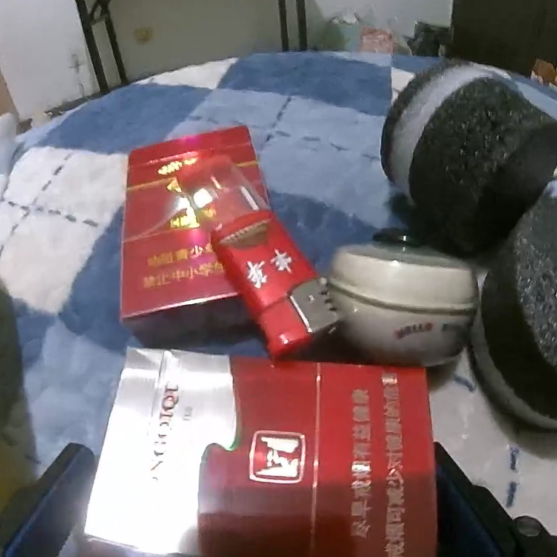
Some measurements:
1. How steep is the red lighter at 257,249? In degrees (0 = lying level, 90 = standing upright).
2°
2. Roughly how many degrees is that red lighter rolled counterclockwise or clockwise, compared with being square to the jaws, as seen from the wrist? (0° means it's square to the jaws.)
31° counterclockwise
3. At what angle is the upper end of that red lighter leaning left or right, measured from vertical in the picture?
32° left
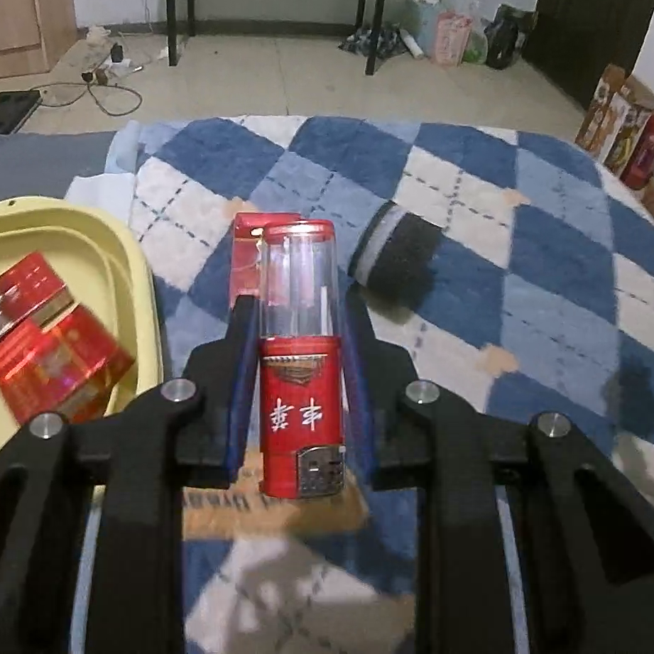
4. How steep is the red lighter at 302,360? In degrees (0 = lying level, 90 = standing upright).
20°
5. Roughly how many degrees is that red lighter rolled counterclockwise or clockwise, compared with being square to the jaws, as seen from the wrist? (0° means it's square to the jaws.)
2° counterclockwise
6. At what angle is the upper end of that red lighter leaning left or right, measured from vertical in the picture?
2° left
